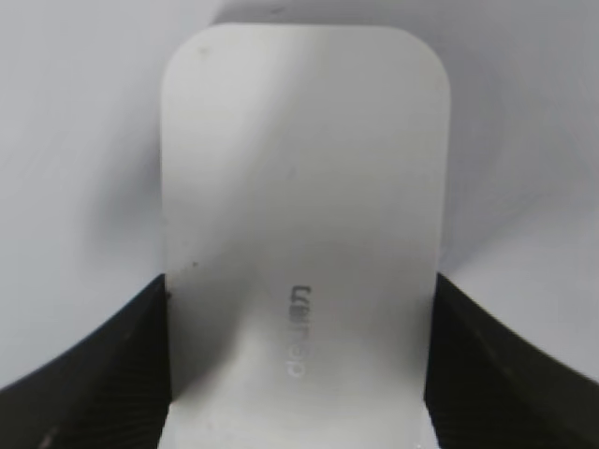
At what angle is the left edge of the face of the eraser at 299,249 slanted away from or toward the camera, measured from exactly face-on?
2° away from the camera.
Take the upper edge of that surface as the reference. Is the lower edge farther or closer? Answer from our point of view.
Farther.
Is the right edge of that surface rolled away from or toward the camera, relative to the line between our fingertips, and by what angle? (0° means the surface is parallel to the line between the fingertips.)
3° toward the camera.
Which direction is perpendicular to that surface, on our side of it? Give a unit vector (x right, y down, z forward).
x=-0.03, y=0.23, z=-0.97
